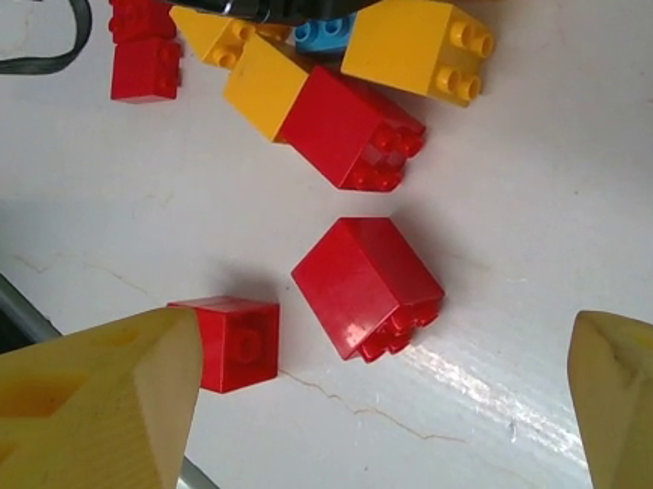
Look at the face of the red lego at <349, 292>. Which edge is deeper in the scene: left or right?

Left.

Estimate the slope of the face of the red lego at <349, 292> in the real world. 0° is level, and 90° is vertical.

1 degree.

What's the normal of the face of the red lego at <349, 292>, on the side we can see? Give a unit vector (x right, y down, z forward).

(-0.64, 0.03, -0.77)

